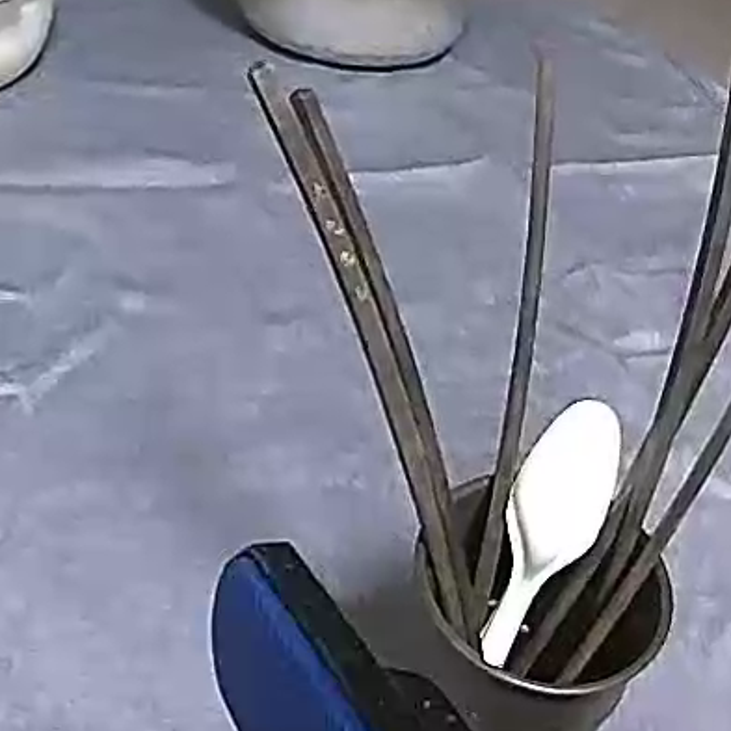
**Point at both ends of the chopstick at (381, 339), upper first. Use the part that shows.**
(272, 56) and (466, 630)

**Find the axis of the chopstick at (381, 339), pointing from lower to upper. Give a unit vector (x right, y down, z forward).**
[-0.33, -0.91, -0.27]

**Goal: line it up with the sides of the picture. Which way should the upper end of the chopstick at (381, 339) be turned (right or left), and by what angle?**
turn it right by 19 degrees

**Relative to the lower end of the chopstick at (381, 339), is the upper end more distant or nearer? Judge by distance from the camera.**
nearer

